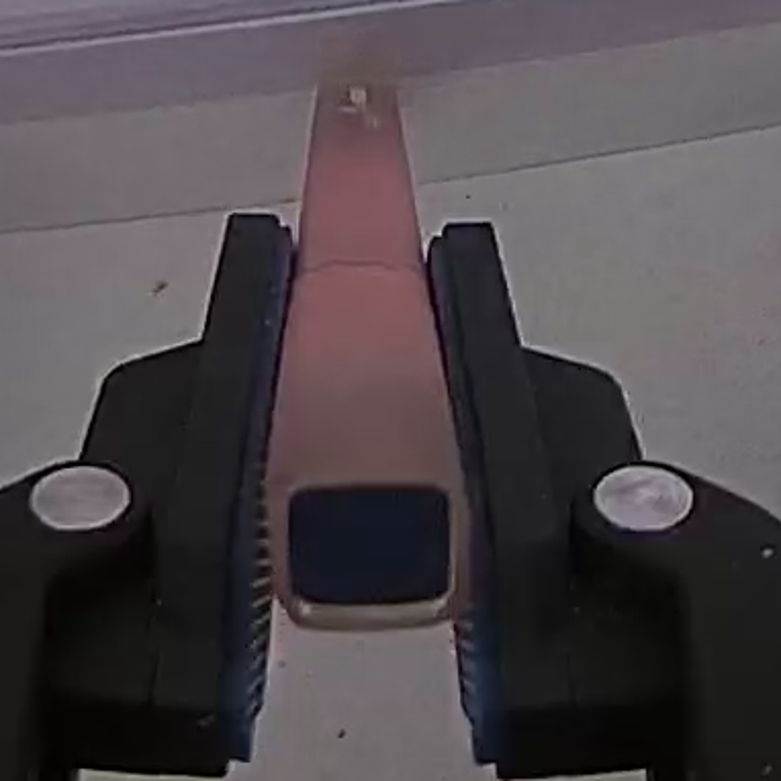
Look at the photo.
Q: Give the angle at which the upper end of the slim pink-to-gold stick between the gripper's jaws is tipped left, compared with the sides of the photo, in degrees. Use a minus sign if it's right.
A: 0
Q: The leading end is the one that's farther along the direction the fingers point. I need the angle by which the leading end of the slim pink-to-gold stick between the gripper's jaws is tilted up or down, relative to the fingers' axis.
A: 1° down
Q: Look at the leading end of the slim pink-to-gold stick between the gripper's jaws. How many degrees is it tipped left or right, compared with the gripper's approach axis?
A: 1° right
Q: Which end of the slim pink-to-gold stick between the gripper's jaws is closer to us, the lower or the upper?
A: lower
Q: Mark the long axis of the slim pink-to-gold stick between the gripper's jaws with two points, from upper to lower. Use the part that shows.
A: <361, 86> and <362, 627>
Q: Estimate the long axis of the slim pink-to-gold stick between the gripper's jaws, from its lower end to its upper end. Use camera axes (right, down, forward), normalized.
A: [-0.02, -0.57, 0.82]
